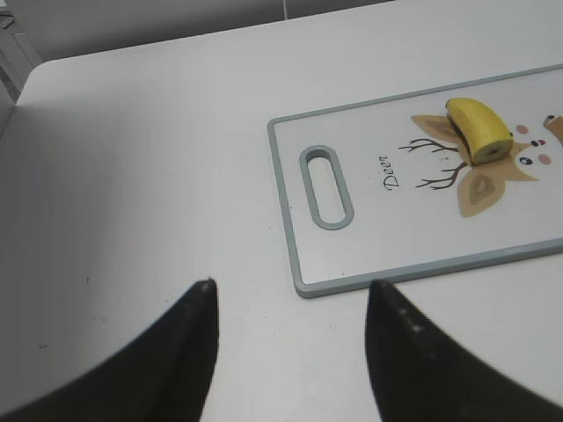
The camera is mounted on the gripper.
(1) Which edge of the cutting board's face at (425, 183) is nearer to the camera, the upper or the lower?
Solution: The lower edge.
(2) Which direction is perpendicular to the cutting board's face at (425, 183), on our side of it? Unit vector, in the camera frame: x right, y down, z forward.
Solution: x=-0.11, y=-0.60, z=-0.80
